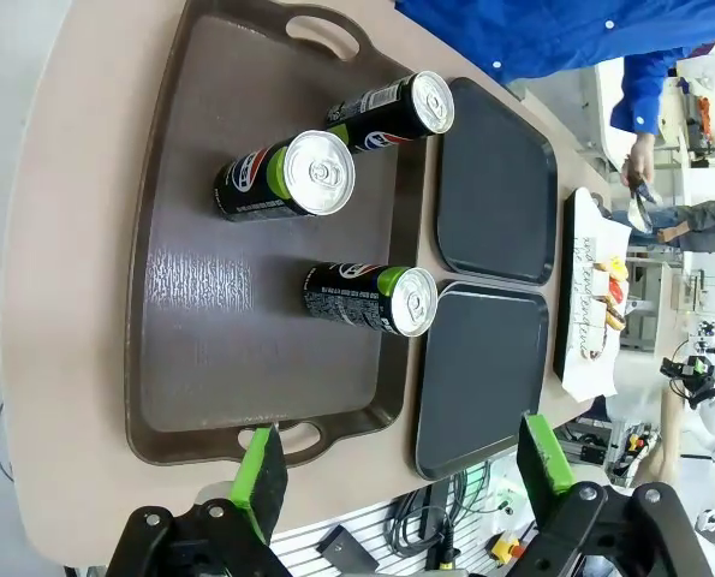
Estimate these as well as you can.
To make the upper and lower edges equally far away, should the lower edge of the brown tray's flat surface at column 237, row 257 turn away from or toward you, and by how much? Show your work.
Normal (right, down, forward): [0.65, 0.06, -0.76]
Result: 0°.
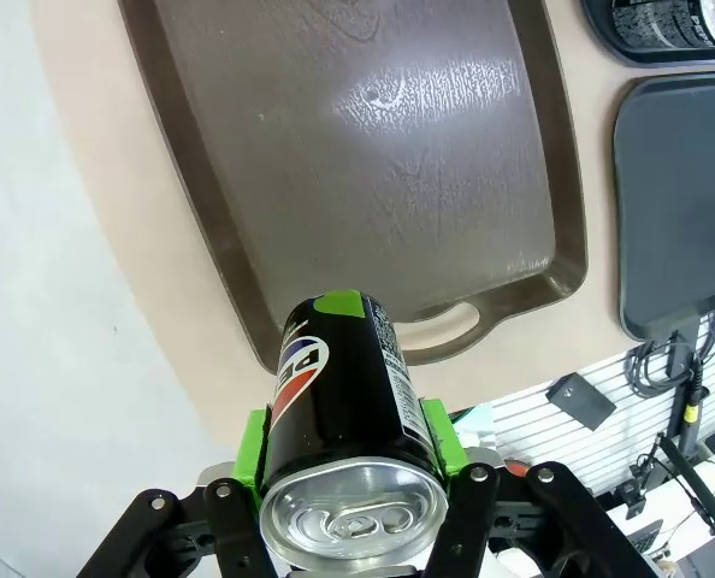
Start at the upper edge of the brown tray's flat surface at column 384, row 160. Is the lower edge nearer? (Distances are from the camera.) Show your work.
Normal (right, down, forward): [0.08, 0.42, -0.90]
Result: No.
